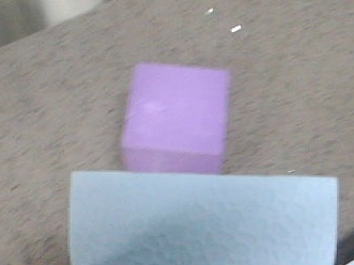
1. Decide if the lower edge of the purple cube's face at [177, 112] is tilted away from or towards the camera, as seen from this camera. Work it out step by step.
Normal (right, down, forward): (0.02, -0.49, -0.87)
Result: Towards the camera.
